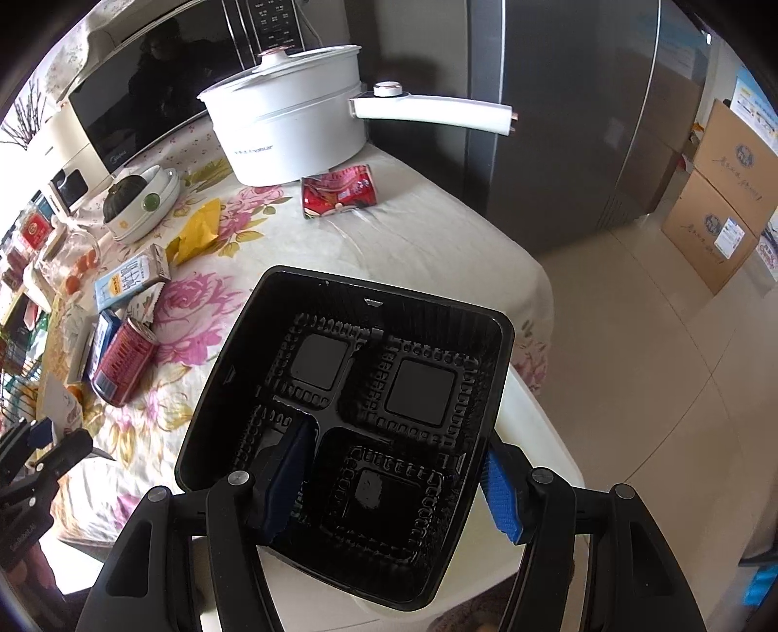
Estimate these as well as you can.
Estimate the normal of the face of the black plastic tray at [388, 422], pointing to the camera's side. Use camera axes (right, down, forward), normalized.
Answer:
x=-0.10, y=-0.49, z=-0.87
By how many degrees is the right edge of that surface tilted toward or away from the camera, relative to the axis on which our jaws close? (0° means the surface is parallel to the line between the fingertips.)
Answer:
5 degrees toward the camera
